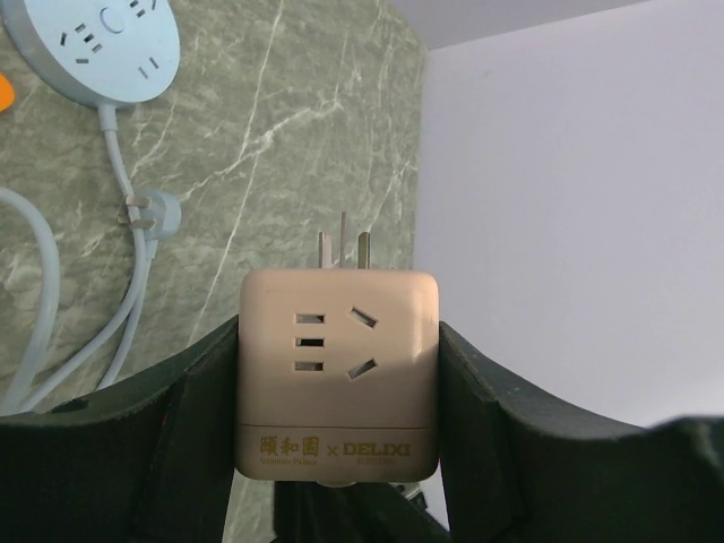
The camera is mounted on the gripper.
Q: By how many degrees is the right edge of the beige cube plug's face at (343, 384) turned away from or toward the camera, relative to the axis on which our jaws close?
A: 2° away
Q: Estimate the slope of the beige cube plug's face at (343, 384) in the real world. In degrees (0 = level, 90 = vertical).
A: 58°
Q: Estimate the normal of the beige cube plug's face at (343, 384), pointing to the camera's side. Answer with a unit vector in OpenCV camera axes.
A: (0.03, -0.13, -0.99)
